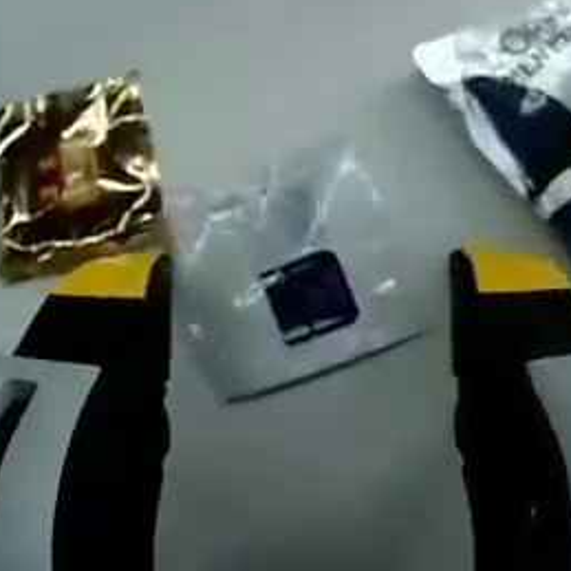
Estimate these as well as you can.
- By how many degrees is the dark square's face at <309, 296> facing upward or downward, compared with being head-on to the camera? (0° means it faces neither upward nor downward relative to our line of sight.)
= up by 3 degrees
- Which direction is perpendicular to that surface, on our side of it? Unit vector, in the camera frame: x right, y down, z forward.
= x=-0.04, y=-0.08, z=-1.00
